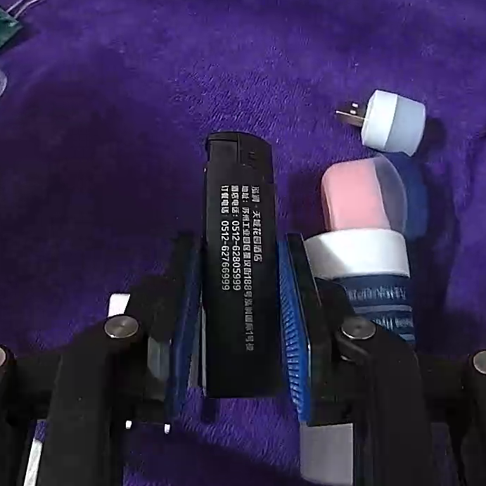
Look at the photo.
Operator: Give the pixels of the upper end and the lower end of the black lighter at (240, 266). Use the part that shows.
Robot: (236, 131) and (244, 399)
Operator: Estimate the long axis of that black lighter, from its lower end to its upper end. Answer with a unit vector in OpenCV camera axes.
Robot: [-0.03, -0.97, 0.24]
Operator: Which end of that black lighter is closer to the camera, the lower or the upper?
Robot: Lower.
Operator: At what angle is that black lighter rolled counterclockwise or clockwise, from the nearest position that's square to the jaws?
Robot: Counterclockwise by 3°.
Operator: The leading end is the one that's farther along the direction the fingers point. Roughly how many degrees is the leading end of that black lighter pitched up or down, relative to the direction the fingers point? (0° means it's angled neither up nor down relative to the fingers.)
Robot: Up by 47°.
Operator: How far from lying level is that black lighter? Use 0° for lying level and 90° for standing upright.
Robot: 3°.
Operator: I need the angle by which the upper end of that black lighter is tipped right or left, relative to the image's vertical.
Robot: Left by 2°.
